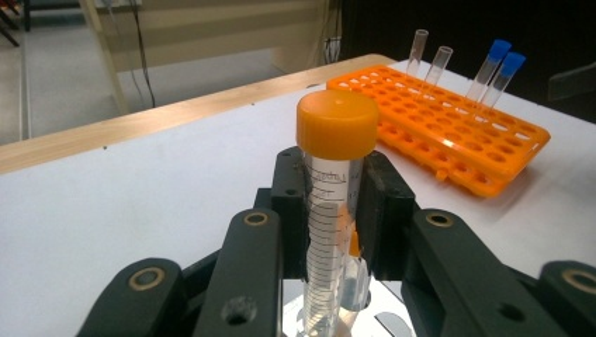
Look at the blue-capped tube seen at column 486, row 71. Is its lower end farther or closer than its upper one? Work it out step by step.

Ends: lower column 470, row 99; upper column 505, row 40
Axis, upper to lower (right, down, forward): [-0.05, 0.64, 0.77]
Result: farther

